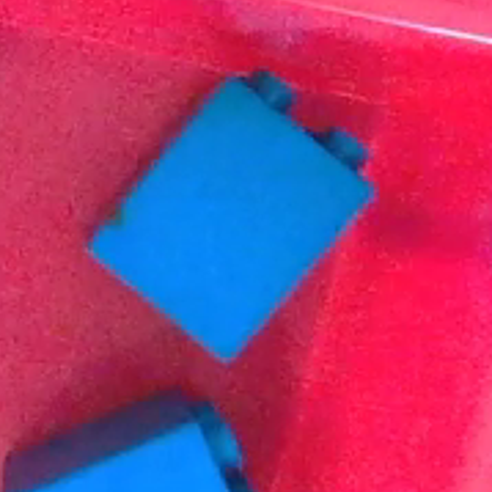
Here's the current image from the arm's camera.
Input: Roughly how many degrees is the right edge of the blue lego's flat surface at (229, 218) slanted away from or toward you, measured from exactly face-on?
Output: away from me by 9 degrees
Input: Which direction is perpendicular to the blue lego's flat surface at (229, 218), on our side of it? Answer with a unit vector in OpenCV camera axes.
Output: x=0.17, y=0.06, z=-0.98
